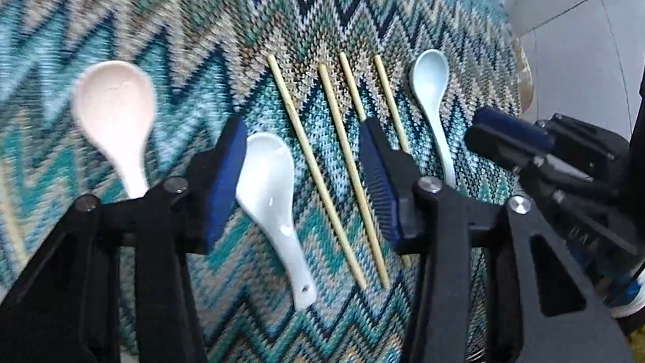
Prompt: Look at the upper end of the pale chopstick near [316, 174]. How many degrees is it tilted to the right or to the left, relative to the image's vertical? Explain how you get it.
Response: Ends: upper [270, 54]; lower [365, 290]
Result: 22 degrees left.

